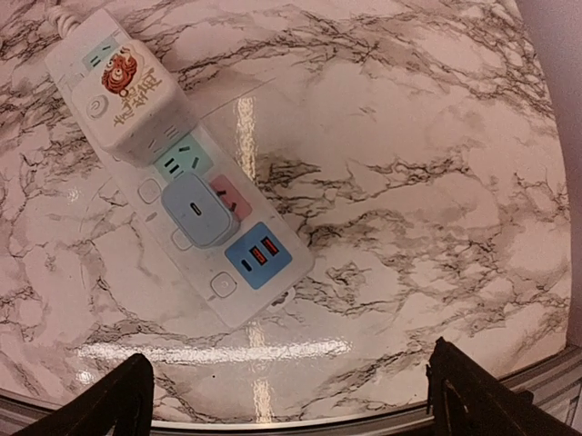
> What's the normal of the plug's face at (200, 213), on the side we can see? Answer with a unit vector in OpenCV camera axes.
[0.07, -0.05, -1.00]
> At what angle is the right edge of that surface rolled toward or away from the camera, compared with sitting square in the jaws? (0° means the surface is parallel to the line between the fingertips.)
away by 3°
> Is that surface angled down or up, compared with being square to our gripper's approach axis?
up
